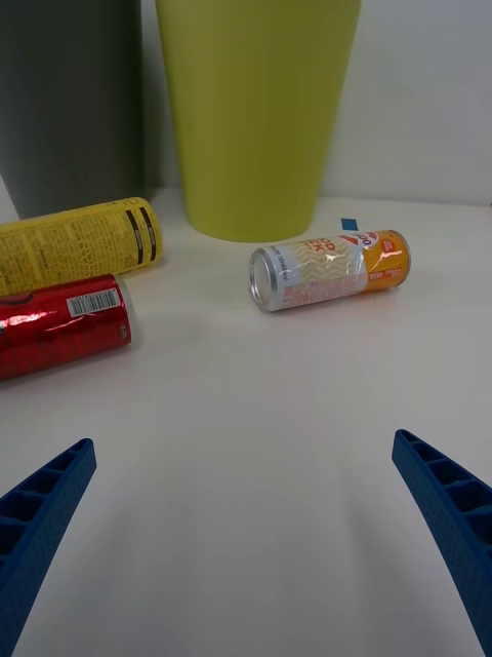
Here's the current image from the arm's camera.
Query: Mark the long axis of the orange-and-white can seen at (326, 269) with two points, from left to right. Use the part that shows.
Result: (249, 282) and (409, 254)
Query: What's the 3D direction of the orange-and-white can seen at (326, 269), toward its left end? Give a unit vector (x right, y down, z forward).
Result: [-0.93, 0.20, -0.30]
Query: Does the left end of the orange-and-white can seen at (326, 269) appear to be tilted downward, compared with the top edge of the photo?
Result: Yes
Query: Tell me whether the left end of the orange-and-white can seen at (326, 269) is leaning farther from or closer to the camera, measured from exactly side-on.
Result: Closer to the camera
